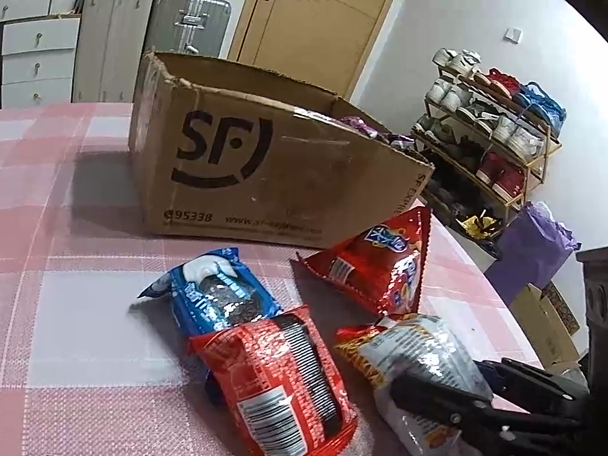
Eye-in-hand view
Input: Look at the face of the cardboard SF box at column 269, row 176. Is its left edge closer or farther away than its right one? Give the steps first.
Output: Normal (right, down, forward): [0.32, 0.64, -0.70]
Result: closer
